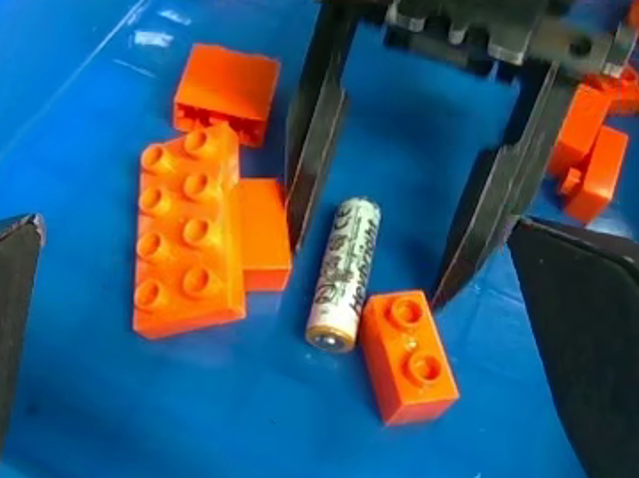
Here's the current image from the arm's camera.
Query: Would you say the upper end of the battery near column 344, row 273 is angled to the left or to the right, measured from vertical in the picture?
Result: right
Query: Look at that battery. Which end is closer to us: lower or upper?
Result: lower
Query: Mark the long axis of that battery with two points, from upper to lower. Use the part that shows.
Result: column 360, row 197 and column 327, row 350
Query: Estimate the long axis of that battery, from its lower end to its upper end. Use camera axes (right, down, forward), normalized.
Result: [0.20, -0.85, 0.49]
